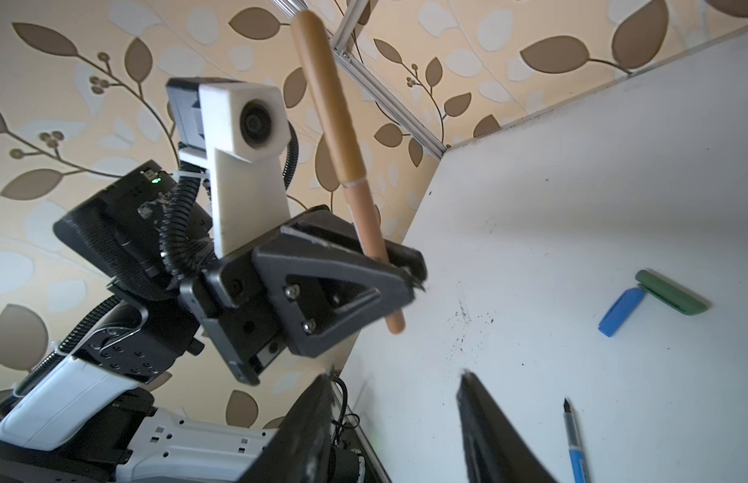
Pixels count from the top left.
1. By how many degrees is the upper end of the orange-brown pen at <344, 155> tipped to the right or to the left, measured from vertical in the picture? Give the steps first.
Ends: upper <300, 11>; lower <379, 266>
Result: 17 degrees left
